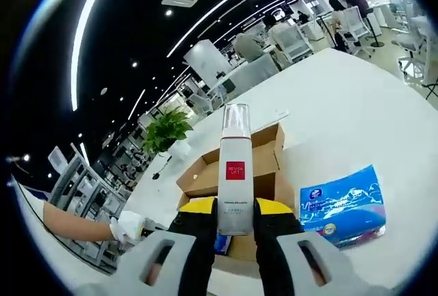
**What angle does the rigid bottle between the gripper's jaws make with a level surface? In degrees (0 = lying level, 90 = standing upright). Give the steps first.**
Ends: upper (235, 103); lower (235, 234)
Axis, lower to upper (right, down, forward): [0.05, -0.91, 0.41]
Up: [-0.65, -0.65, -0.39]
Result: 23°.

